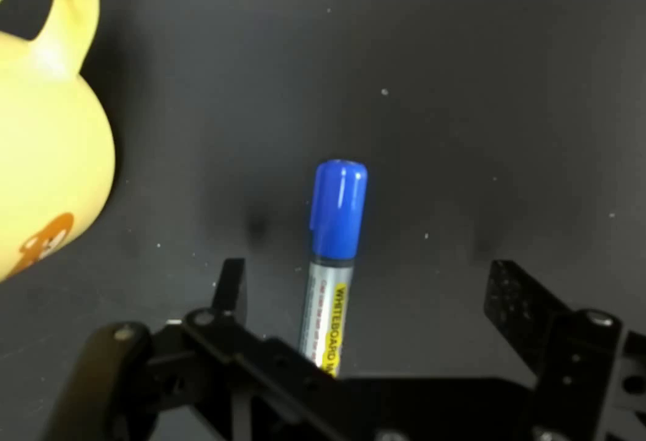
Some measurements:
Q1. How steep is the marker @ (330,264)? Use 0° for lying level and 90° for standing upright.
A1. 3 deg.

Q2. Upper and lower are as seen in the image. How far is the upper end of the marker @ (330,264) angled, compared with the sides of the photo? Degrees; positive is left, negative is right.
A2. -7

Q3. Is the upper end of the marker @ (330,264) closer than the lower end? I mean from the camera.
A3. Yes.

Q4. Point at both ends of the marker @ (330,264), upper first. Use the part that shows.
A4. (344,160) and (317,373)

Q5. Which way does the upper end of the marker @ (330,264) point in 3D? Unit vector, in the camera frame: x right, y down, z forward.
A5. x=0.12, y=-0.98, z=-0.19

